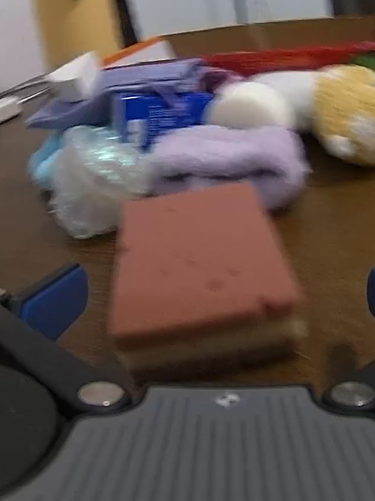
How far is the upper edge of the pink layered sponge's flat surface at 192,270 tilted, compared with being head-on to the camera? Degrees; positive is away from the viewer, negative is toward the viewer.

50

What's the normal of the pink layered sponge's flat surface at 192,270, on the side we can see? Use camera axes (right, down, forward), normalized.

(-0.21, -0.78, -0.59)

